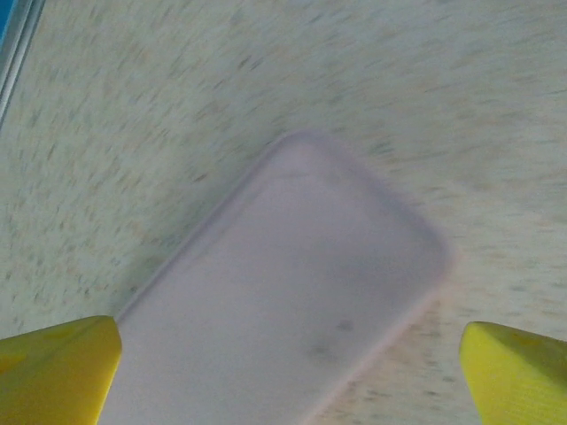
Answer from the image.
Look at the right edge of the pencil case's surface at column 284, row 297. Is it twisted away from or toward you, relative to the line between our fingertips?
toward me

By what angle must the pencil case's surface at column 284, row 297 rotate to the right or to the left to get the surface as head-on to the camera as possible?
turn it 11° to the right

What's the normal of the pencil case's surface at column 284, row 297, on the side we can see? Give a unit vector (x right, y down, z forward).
(-0.19, -0.06, -0.98)

